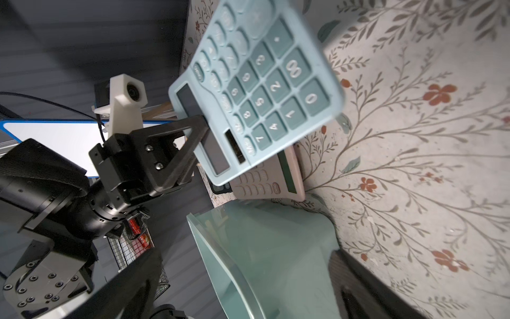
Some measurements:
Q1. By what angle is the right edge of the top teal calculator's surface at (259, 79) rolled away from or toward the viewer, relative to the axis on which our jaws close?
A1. 37 deg toward

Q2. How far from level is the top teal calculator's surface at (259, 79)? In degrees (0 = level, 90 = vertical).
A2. 19 deg

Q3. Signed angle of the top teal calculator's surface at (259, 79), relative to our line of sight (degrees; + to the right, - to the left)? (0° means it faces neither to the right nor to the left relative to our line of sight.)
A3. -33

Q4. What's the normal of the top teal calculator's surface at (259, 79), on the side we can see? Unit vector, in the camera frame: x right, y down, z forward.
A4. [-0.57, 0.34, -0.75]

